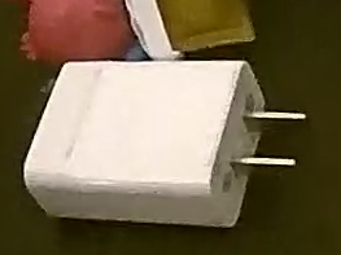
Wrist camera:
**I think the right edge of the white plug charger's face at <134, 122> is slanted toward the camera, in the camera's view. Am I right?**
yes

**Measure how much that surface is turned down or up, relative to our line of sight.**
33° up

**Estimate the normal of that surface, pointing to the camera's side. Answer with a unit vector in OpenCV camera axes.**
(-0.28, -0.51, -0.81)

